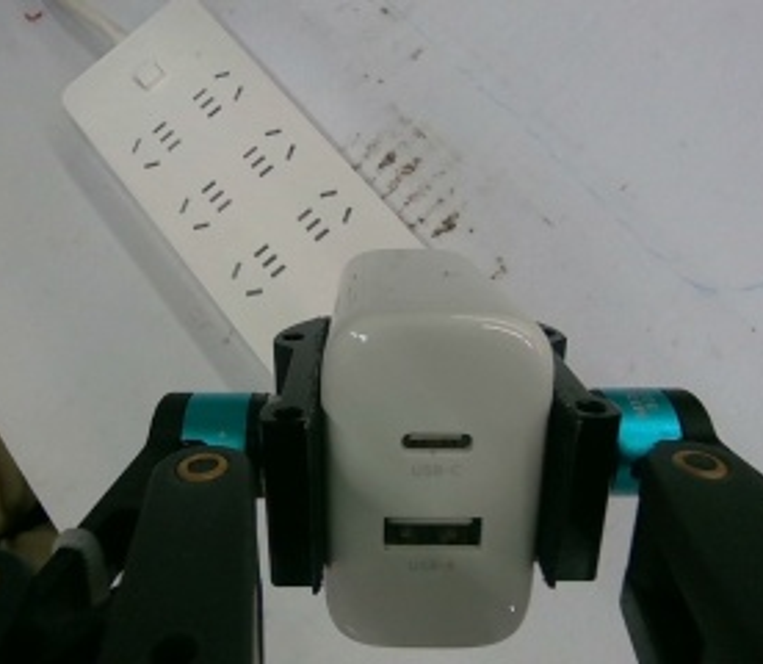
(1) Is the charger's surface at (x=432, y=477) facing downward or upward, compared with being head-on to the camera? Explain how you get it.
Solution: Normal (right, down, forward): (0.02, 0.28, -0.96)
Result: downward
